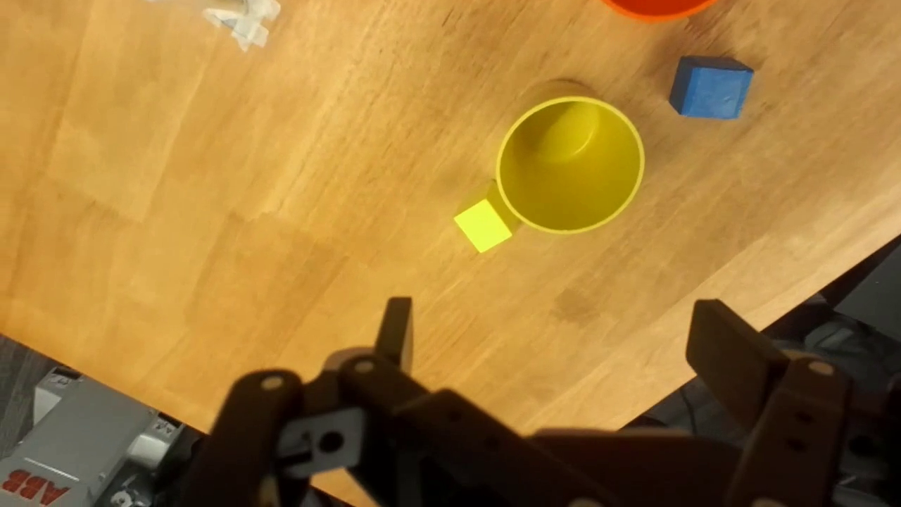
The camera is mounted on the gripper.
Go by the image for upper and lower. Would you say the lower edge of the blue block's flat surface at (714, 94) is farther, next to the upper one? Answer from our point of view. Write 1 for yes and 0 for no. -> 1
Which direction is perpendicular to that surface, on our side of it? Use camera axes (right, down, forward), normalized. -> x=-0.11, y=0.51, z=-0.85
